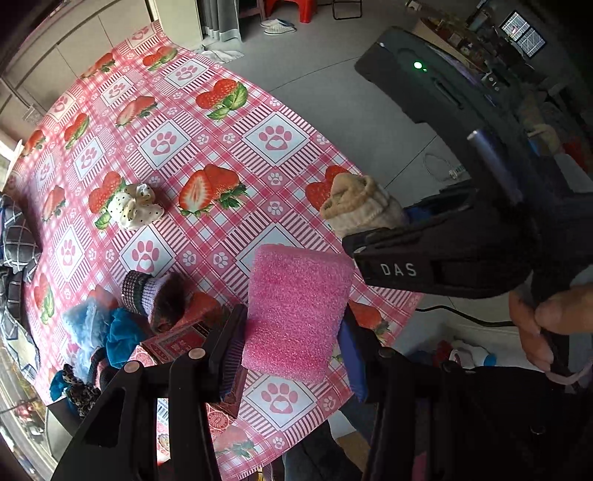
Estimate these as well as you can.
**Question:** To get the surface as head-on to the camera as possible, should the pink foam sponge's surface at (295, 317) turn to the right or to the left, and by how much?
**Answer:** Turn it right by 6°

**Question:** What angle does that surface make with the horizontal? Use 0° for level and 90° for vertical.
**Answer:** 18°

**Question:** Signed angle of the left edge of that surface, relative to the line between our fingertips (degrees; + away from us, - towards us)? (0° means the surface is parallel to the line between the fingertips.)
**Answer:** 7

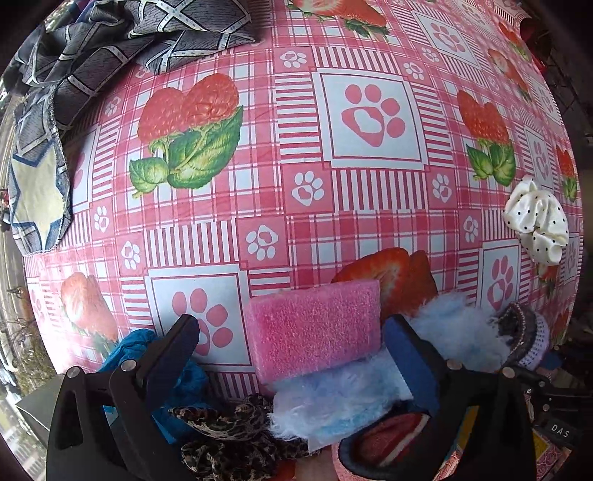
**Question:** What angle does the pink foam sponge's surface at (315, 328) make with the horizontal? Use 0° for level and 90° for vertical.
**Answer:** 7°

